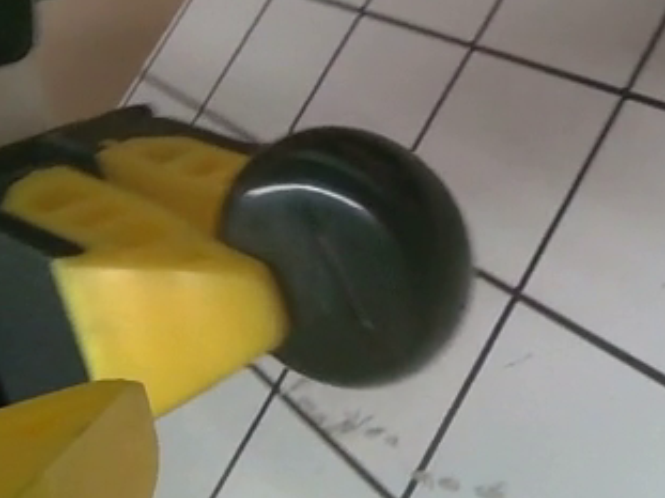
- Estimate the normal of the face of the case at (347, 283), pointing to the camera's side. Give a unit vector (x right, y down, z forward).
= x=-0.49, y=0.42, z=-0.76
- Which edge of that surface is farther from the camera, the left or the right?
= left
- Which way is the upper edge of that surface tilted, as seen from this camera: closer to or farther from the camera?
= closer
